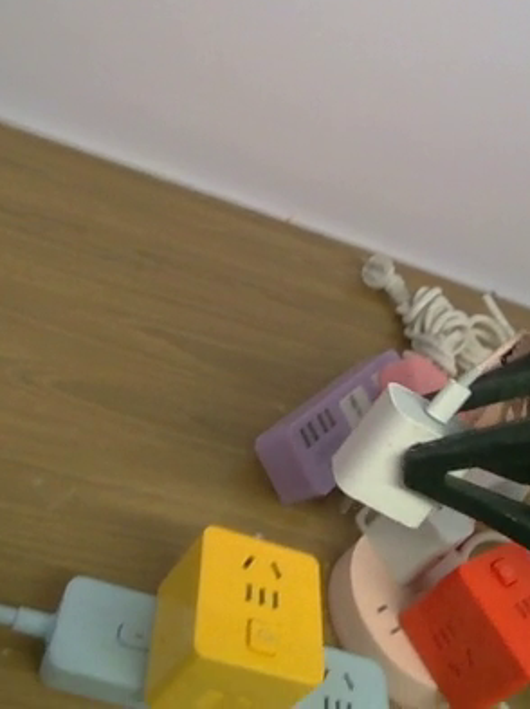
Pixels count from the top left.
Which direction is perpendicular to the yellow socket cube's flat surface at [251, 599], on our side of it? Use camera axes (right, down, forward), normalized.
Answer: [0.44, -0.64, -0.63]
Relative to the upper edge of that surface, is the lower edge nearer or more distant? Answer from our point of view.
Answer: Nearer
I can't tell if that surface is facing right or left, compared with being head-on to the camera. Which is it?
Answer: Right
